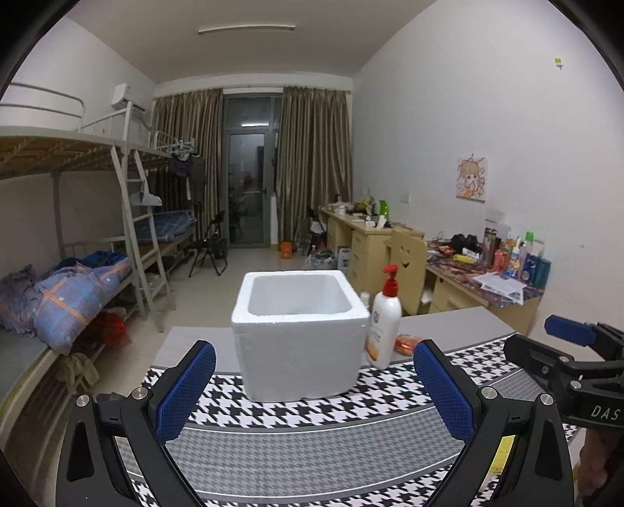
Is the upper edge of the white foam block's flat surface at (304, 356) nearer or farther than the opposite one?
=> Nearer
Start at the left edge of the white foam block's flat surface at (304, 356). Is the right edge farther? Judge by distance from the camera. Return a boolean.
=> True
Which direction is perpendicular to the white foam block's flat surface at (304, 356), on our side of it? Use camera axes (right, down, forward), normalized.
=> (0.14, 0.31, -0.94)
